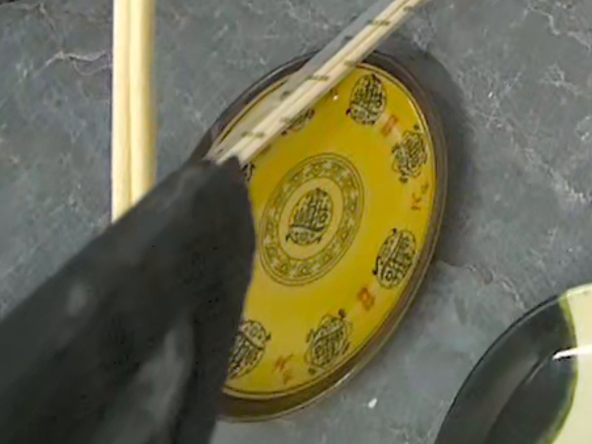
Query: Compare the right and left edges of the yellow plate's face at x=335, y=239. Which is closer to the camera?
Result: Right
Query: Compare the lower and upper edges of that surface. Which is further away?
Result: Upper
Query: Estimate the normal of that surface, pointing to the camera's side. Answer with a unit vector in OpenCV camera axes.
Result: x=-0.52, y=-0.29, z=-0.80
